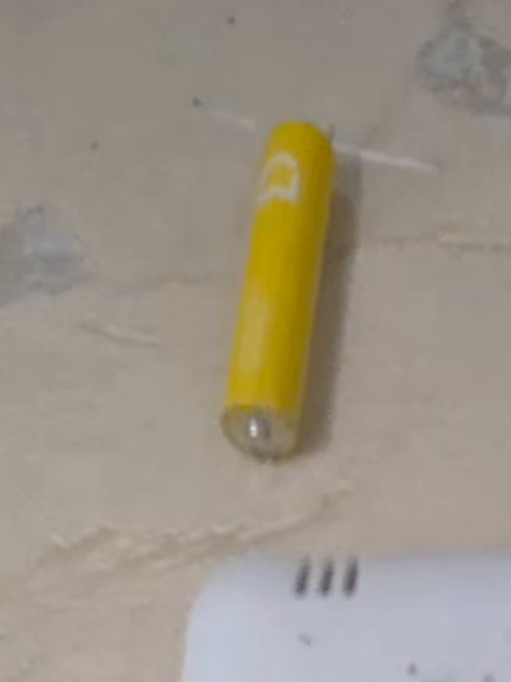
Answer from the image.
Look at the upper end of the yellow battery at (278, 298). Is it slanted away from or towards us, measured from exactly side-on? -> away
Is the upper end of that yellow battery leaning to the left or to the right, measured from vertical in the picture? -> right
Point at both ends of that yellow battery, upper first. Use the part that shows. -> (303, 122) and (256, 456)
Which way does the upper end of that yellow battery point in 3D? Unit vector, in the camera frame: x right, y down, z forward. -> [0.16, -0.78, 0.61]
